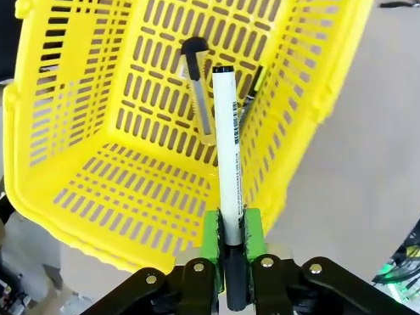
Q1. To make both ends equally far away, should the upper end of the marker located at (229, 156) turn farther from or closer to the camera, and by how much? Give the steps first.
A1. Ends: upper (225, 66); lower (233, 245)
Axis, lower to upper (right, down, forward): [-0.06, -0.94, -0.33]
Result: Turn it 21 degrees farther from the camera.

